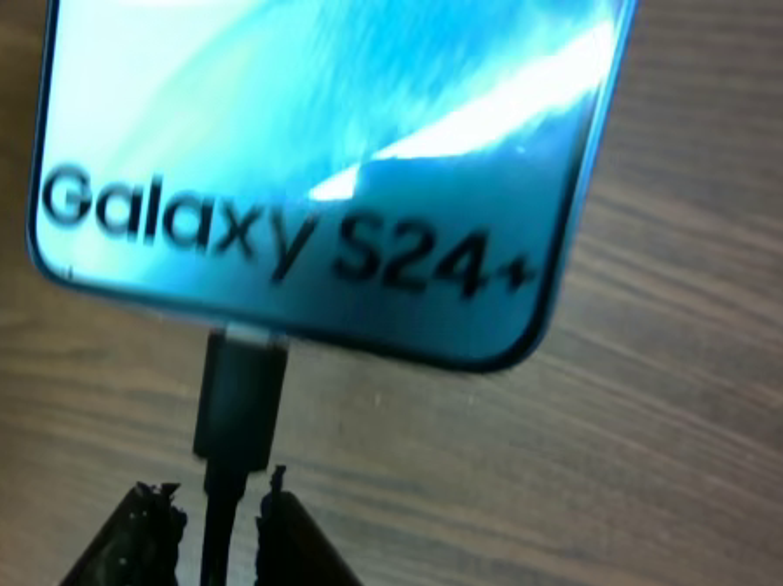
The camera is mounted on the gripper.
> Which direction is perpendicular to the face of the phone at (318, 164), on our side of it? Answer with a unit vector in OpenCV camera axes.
(0.03, 0.09, -1.00)
